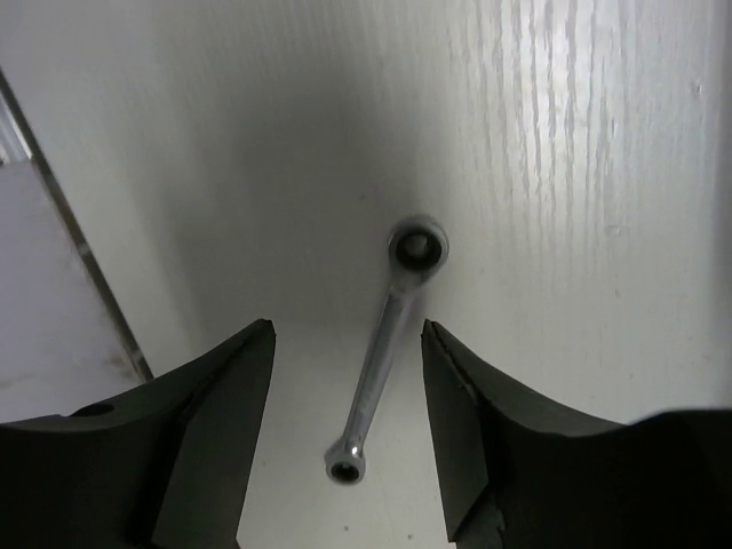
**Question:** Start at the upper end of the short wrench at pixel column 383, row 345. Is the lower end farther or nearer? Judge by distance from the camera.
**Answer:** farther

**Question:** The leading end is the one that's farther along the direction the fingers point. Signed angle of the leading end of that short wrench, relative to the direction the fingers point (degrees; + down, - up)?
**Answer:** -66

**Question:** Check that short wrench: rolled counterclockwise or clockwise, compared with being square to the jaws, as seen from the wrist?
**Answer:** clockwise

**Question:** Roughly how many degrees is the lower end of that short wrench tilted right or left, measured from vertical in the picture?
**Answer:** 18° left

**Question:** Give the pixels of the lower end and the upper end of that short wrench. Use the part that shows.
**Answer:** column 338, row 481 and column 426, row 217

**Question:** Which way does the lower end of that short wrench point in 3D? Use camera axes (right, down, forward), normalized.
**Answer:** x=-0.25, y=0.87, z=0.43

